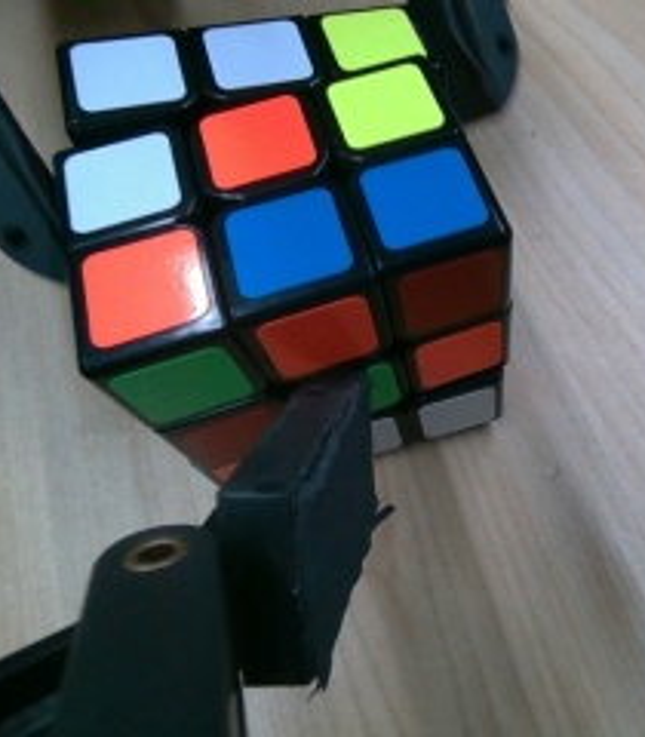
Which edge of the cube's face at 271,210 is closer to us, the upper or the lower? The lower edge.
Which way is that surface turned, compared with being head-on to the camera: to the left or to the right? To the left.
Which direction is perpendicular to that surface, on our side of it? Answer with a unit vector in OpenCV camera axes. x=-0.21, y=-0.45, z=-0.87
